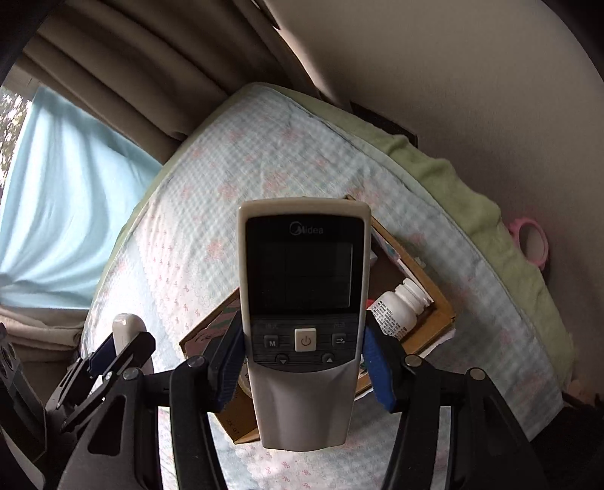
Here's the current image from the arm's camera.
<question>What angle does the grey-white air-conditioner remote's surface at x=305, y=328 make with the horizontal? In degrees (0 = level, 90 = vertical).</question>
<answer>29°.</answer>
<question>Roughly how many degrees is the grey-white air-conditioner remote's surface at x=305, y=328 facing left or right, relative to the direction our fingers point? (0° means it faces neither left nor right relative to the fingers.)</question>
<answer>Right by 1°.</answer>
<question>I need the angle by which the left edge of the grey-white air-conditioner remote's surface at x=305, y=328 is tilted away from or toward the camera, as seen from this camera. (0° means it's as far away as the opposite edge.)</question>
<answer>Toward by 2°.</answer>
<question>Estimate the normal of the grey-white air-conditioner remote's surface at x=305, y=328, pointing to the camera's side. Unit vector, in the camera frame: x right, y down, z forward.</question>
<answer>x=0.02, y=0.02, z=-1.00</answer>
